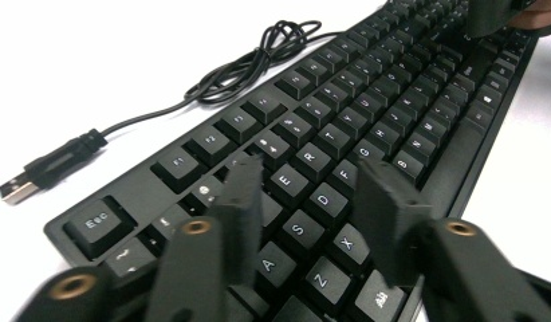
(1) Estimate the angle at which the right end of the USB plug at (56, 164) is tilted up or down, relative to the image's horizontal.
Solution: Up by 33 degrees
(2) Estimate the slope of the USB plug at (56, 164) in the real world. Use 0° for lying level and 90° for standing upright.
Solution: 7 degrees
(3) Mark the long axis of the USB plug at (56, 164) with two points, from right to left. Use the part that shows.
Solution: (100, 135) and (2, 199)
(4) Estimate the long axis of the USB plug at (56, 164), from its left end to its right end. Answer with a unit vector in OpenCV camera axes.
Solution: [0.64, -0.63, 0.43]
